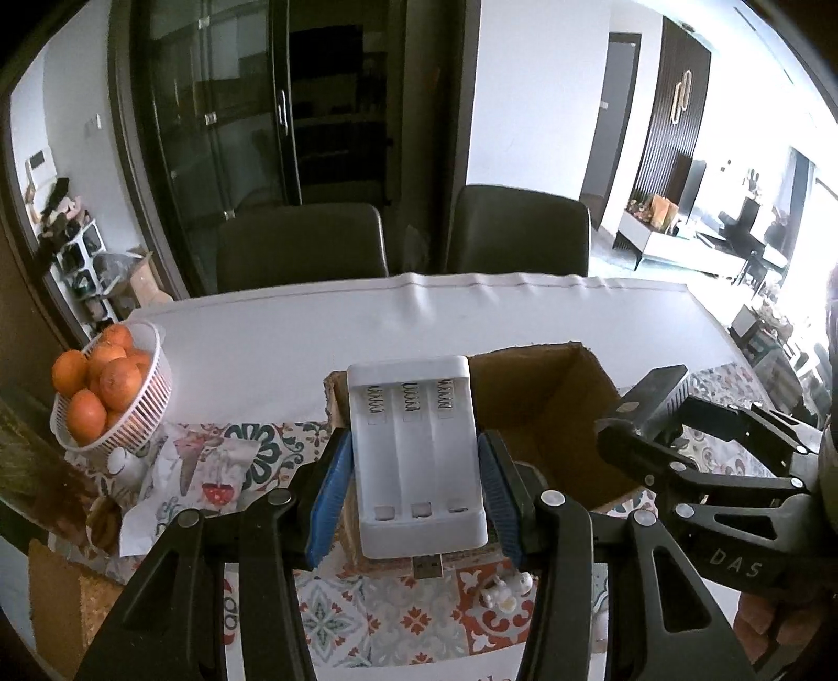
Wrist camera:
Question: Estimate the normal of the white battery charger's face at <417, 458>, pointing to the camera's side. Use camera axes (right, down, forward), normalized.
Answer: (0.07, -0.37, -0.93)

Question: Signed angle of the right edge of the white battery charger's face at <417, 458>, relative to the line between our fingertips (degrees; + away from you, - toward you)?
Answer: 3

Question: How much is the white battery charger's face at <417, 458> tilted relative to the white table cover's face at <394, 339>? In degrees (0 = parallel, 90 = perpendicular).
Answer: 23°

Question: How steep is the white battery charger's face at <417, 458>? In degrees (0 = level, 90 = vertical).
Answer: 22°

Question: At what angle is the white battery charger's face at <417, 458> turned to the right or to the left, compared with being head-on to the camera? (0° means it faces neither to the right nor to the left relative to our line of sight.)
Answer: 4° right

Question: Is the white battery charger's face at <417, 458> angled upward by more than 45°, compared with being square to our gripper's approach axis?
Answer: no

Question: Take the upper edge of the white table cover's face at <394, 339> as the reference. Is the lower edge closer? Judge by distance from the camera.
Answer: yes

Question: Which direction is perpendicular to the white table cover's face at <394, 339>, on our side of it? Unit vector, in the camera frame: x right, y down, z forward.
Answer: (0.04, -0.70, -0.71)

